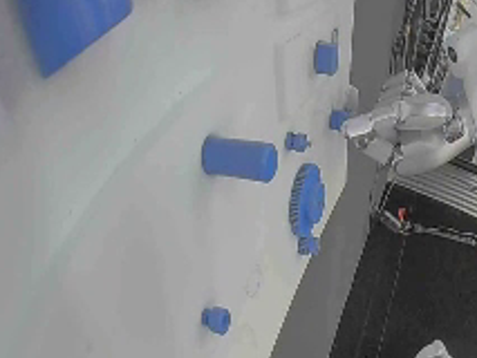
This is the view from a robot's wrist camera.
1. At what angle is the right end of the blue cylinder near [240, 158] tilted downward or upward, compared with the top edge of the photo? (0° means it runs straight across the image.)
down by 7 deg
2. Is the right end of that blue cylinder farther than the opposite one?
no
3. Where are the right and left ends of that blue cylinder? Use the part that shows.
[277, 164] and [201, 155]
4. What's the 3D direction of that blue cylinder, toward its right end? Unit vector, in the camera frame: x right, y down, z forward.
x=0.84, y=0.12, z=-0.54
